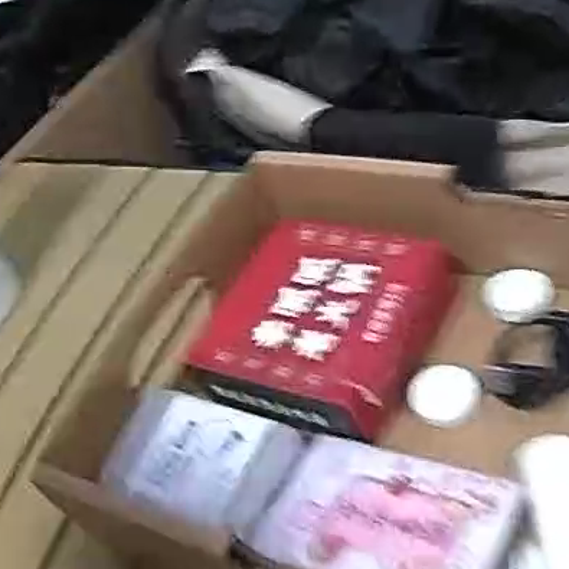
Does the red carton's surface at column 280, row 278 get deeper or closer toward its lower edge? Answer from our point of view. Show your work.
Normal (right, down, forward): (-0.41, -0.65, -0.64)
Result: closer
